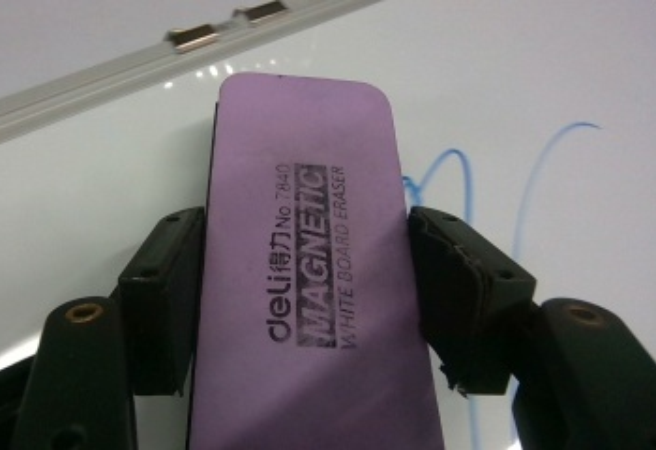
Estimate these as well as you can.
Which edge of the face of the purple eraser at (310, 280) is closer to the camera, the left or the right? Left
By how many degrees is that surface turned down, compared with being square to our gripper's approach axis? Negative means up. -42
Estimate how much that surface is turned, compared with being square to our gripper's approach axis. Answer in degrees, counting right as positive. 6
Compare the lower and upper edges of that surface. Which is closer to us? Lower
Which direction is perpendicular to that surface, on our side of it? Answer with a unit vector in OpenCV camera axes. [0.21, -0.42, -0.88]
